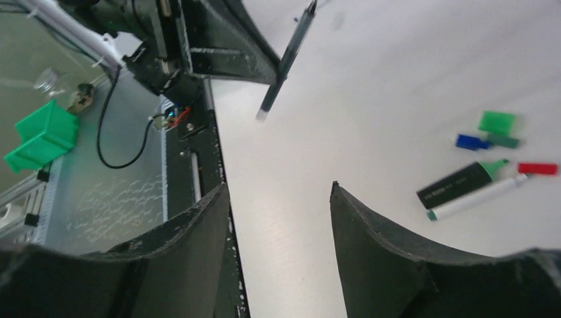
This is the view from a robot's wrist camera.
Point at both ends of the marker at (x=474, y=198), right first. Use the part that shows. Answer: (x=528, y=175) and (x=428, y=217)
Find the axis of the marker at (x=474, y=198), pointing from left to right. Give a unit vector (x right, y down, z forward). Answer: [0.87, -0.44, -0.20]
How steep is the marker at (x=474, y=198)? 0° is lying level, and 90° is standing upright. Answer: 1 deg
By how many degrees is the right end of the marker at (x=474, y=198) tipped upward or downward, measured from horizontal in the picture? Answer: 23 deg upward
